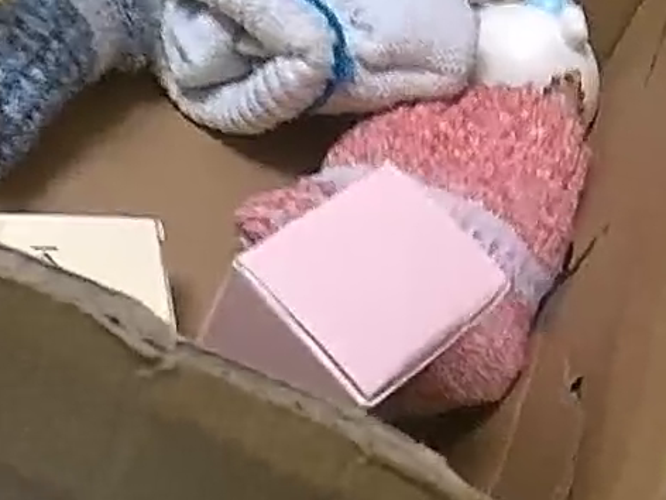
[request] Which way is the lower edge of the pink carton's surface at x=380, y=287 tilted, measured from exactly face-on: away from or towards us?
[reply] towards us
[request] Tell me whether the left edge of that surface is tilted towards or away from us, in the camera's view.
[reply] towards us
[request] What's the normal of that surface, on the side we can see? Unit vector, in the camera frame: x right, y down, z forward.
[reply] x=0.32, y=-0.57, z=-0.76
